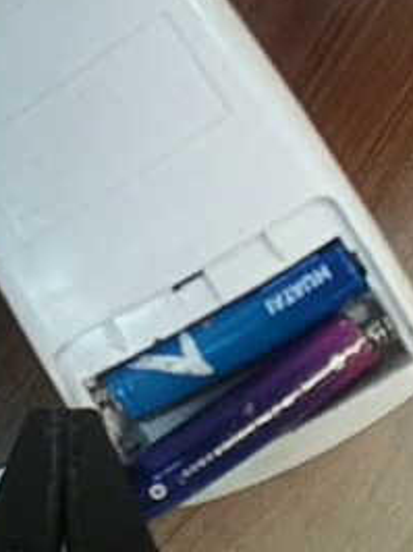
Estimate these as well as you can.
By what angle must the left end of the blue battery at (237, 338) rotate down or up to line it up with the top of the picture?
Turn it 30 deg up
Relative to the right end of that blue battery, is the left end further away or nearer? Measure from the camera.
Further away
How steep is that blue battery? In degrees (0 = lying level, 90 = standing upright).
12 deg
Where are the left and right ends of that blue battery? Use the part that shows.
(113, 405) and (357, 262)
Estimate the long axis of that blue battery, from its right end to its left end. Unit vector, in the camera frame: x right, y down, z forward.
x=-0.83, y=0.51, z=0.23
